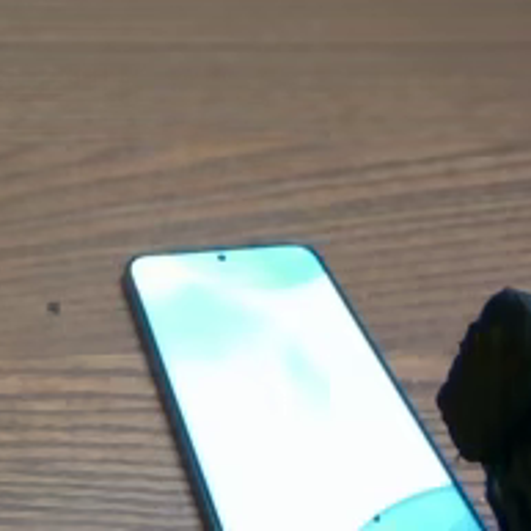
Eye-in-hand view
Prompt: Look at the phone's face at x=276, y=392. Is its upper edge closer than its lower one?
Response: No

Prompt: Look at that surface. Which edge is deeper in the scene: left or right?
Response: Right

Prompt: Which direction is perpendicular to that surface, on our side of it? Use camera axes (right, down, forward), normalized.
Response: (0.18, -0.71, -0.69)

